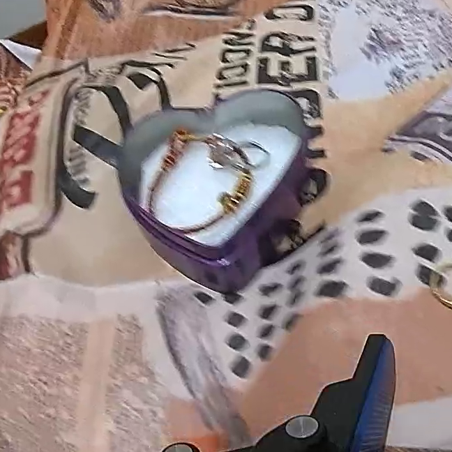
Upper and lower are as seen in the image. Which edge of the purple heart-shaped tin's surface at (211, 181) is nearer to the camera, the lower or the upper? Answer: lower
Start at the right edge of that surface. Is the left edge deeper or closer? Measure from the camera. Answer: deeper
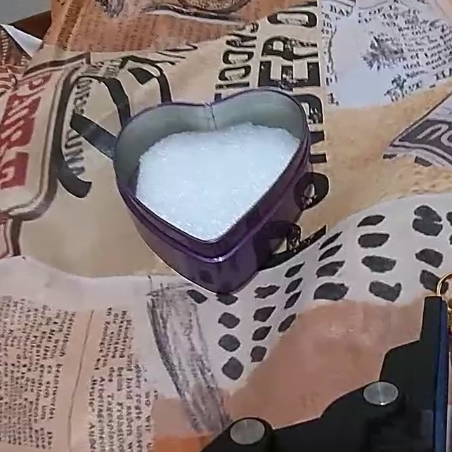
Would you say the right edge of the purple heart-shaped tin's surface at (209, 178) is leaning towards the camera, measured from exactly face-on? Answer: yes
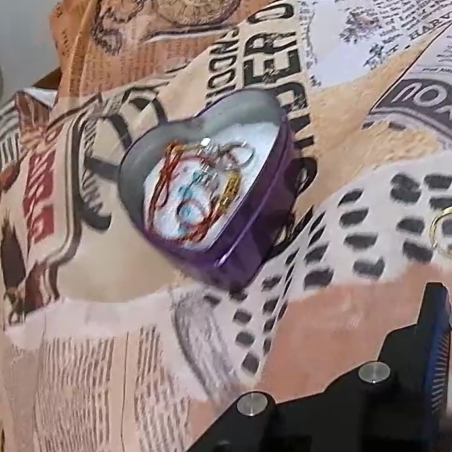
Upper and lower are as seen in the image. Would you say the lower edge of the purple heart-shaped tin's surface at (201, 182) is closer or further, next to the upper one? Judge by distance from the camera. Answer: closer
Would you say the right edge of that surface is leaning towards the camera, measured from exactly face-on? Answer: yes
